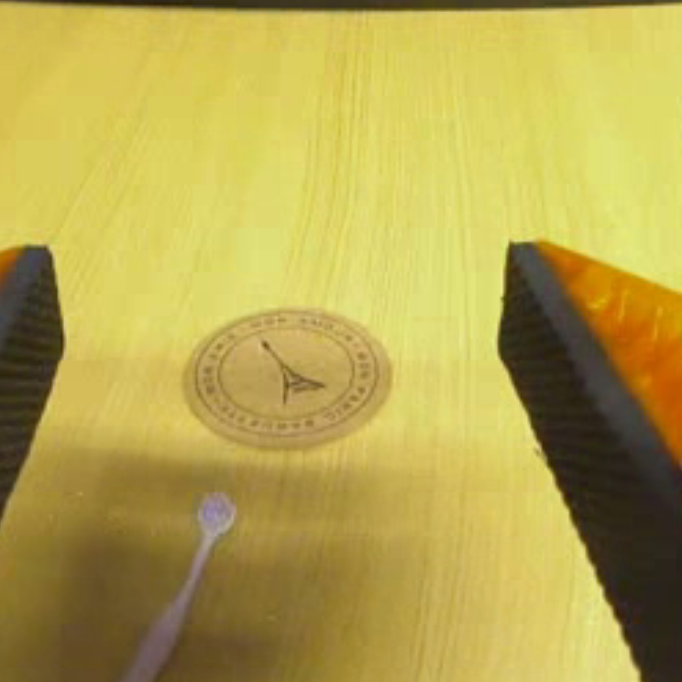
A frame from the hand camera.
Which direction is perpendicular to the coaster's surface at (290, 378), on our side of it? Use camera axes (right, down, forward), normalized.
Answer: [0.00, -0.55, -0.84]
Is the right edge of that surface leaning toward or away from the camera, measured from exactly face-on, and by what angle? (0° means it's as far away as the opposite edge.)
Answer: Toward by 3°.
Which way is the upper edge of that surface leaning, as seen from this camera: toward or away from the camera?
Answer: Away.
